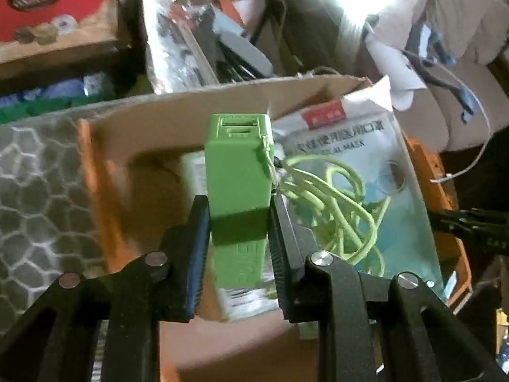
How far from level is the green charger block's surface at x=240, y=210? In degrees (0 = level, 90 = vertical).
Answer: 57 deg
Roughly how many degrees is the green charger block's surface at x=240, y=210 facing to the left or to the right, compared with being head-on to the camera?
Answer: 0 deg
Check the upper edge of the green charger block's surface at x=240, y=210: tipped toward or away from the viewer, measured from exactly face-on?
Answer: toward the viewer
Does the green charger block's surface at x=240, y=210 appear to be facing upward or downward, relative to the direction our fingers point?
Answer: downward
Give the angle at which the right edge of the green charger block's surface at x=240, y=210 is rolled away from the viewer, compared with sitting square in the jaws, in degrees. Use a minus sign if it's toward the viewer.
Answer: -1
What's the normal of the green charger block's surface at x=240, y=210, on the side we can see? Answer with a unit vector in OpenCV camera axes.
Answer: (0.04, 0.60, -0.80)
